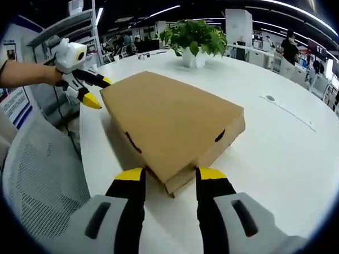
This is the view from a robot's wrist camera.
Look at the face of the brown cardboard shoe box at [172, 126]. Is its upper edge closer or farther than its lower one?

Farther.

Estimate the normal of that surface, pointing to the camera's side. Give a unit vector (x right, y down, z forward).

(-0.12, -0.70, -0.70)

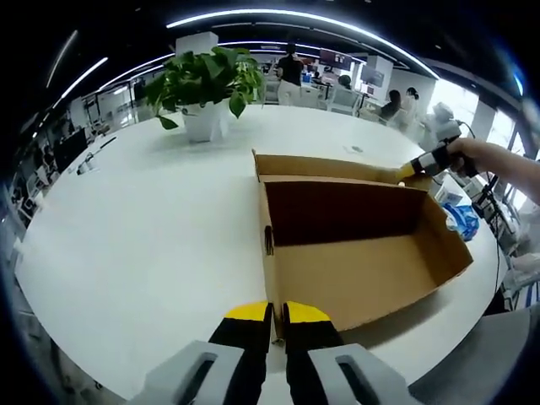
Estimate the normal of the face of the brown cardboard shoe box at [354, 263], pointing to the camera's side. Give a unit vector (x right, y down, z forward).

(0.04, -0.74, -0.67)

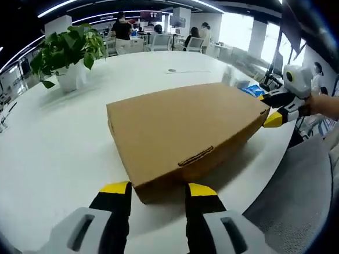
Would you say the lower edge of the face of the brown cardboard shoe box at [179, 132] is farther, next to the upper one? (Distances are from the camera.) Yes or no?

No.

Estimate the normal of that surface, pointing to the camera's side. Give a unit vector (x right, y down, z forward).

(0.04, -0.75, -0.67)

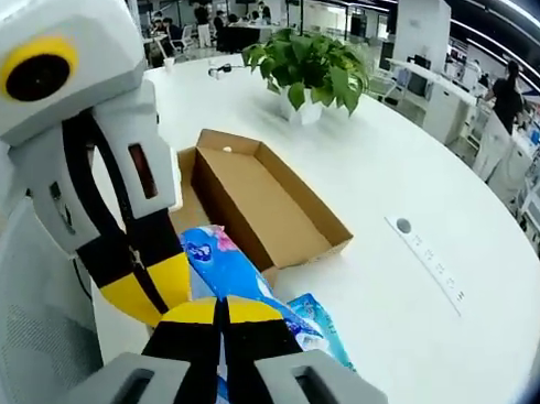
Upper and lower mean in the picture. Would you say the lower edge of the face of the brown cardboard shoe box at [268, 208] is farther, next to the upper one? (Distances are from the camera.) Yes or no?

No.

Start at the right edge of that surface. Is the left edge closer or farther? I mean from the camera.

Closer.

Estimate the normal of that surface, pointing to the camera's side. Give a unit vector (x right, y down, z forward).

(0.48, -0.76, -0.44)

